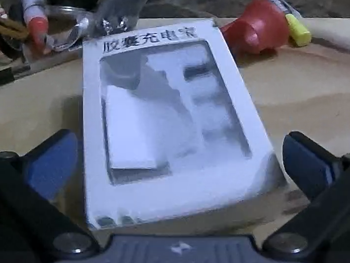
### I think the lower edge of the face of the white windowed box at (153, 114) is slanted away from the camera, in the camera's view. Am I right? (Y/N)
N

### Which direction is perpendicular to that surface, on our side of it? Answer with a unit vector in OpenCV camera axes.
(-0.06, -0.65, -0.76)

